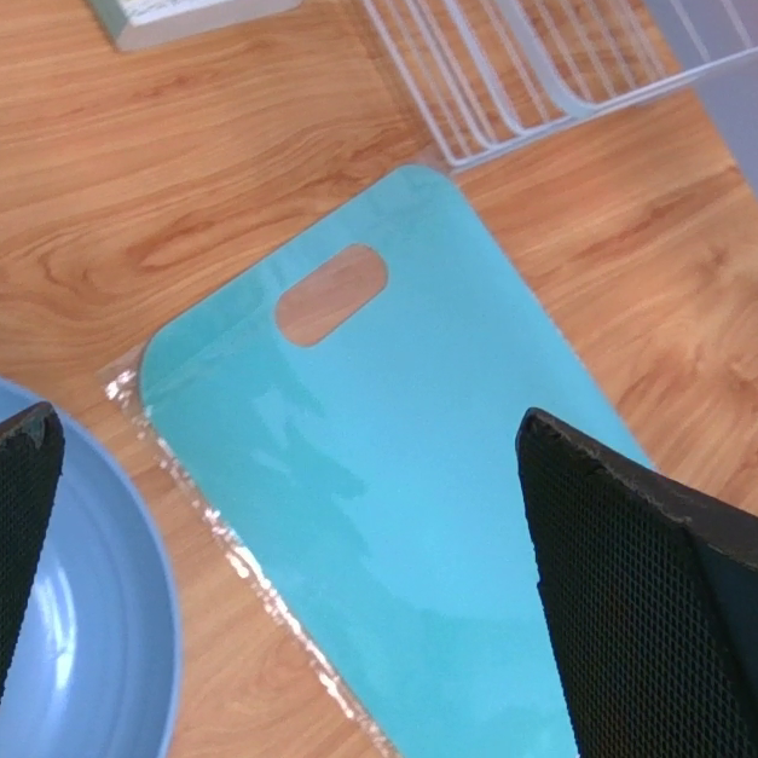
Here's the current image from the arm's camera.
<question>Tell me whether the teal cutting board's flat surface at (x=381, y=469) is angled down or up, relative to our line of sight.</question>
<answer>up</answer>
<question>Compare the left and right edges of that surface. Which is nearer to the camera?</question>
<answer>left</answer>
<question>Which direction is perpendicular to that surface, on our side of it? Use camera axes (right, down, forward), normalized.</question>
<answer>[0.56, -0.25, -0.79]</answer>
